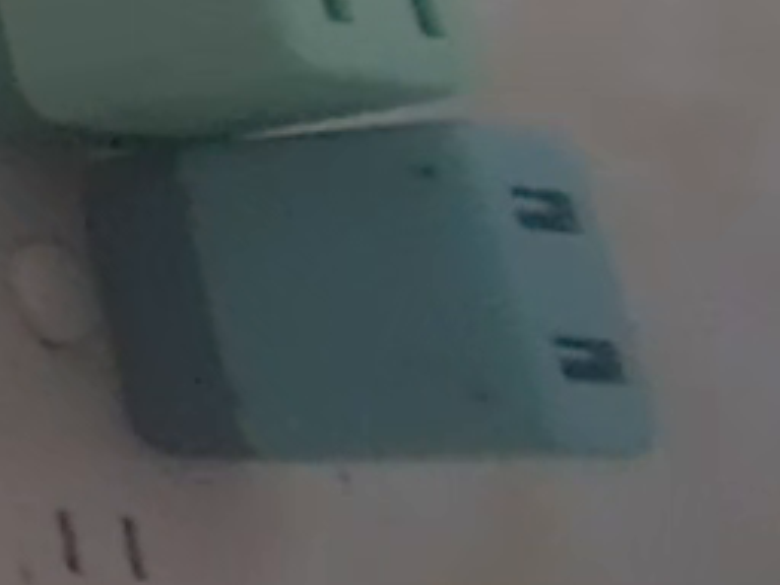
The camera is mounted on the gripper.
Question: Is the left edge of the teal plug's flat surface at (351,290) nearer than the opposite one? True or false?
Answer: False.

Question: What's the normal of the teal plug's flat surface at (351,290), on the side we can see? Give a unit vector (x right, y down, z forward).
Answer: x=-0.47, y=0.03, z=-0.88

